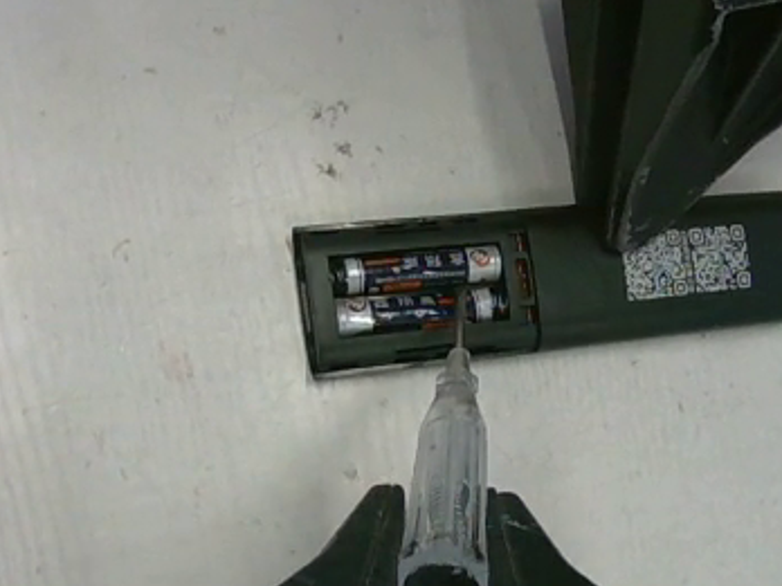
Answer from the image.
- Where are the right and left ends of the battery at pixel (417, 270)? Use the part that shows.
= (502, 262) and (331, 279)
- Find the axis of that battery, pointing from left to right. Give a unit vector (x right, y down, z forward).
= (0.97, -0.10, 0.20)
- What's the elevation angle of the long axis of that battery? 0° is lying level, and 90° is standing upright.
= 2°
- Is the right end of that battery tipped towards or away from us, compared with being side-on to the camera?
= away
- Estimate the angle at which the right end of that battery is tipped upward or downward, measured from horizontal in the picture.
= 6° up
